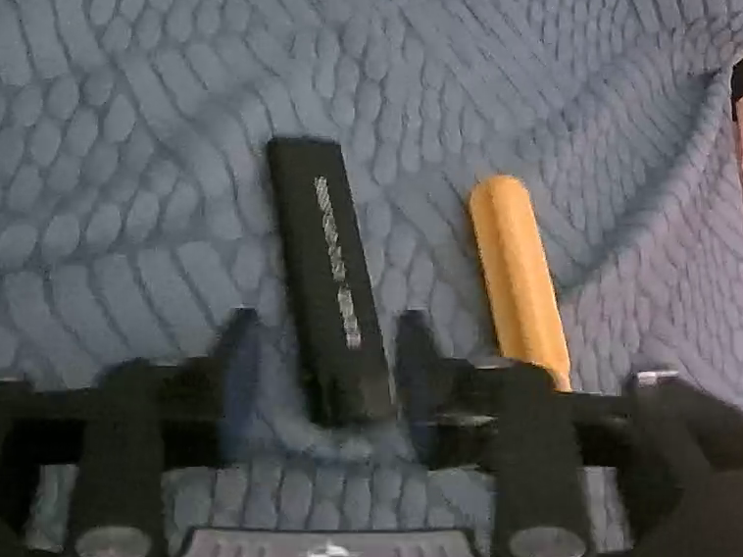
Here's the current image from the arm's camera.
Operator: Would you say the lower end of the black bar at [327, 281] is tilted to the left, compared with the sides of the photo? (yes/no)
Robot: No.
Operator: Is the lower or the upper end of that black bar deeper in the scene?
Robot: The upper end.
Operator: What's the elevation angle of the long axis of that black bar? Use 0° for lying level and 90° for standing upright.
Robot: 0 deg.
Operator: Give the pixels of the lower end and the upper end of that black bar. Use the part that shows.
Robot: [353, 429] and [302, 132]
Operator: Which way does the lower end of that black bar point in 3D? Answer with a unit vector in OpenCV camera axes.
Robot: [0.18, 0.94, -0.30]
